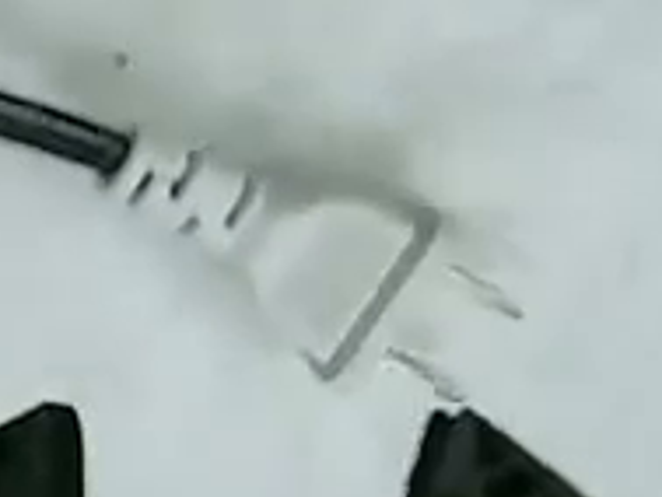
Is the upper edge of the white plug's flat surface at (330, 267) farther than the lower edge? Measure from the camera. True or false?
false
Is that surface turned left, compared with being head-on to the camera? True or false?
false
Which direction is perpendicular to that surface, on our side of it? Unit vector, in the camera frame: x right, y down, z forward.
(0.30, 0.30, -0.91)
